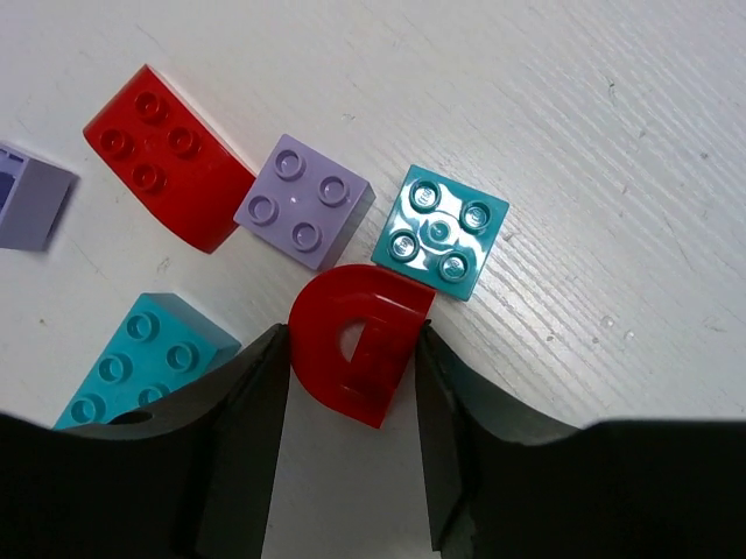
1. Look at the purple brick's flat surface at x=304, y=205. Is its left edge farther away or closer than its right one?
farther away
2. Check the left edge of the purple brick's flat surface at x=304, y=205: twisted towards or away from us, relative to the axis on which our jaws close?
away
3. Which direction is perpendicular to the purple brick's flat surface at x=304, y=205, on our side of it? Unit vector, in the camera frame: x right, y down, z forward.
(-0.14, -0.03, -0.99)
